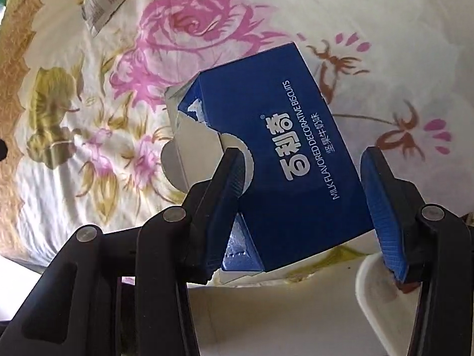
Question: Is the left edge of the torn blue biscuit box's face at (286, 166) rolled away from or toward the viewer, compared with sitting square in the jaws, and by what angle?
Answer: toward the viewer by 2°

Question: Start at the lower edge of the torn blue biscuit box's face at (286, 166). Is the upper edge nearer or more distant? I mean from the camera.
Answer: more distant

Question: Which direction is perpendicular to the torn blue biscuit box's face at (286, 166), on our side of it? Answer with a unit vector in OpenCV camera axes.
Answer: (-0.17, -0.18, -0.97)

